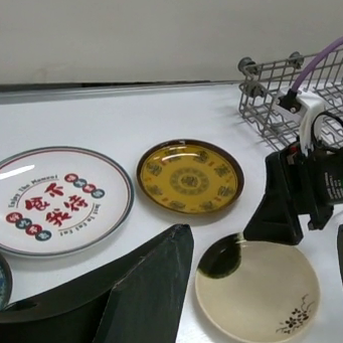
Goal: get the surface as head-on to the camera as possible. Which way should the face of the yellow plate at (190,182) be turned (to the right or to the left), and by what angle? turn it left by 6 deg
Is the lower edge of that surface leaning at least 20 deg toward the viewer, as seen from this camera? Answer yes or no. yes
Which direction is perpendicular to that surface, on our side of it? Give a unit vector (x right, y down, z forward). x=0.05, y=-0.70, z=-0.71
